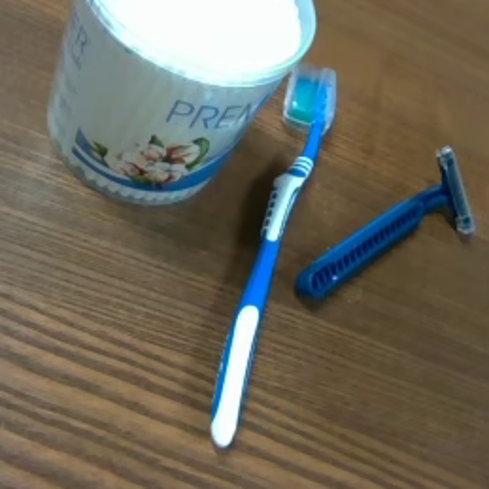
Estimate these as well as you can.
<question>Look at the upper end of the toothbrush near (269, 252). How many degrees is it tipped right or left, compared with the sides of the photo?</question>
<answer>right by 17 deg</answer>
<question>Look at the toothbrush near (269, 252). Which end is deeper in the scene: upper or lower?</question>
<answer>the upper end</answer>
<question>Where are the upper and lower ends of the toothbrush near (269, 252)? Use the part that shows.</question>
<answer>(326, 68) and (209, 443)</answer>
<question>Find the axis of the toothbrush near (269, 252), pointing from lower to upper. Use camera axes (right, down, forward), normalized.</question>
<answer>[0.27, -0.78, 0.56]</answer>
